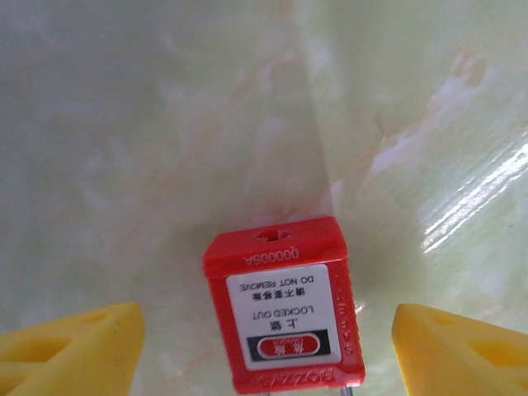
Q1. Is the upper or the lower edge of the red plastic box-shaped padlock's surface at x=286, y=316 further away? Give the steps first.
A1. Normal (right, down, forward): (-0.10, 0.21, -0.97)
Result: lower

